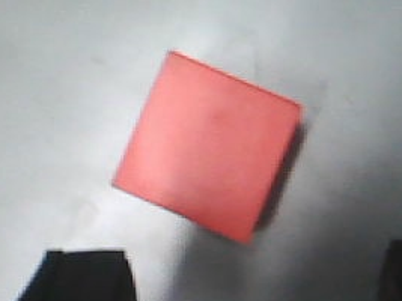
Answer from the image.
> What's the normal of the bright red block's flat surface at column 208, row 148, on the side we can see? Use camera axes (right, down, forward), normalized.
(-0.07, -0.07, -0.99)
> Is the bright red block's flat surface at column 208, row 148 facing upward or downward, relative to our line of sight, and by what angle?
4° up.
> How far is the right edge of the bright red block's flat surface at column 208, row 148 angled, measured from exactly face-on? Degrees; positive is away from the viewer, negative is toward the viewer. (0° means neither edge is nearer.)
-4
